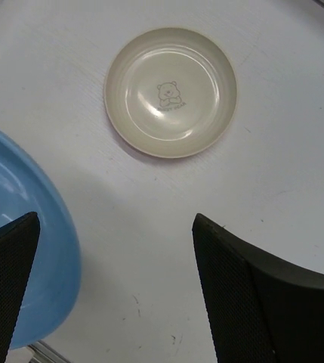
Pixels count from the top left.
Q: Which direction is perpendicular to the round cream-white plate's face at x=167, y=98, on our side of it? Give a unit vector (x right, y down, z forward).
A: [0.10, -0.04, -0.99]
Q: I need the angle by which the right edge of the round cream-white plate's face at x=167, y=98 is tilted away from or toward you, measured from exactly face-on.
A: Away by 7 degrees
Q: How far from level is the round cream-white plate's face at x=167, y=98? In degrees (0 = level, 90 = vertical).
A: 1 degree
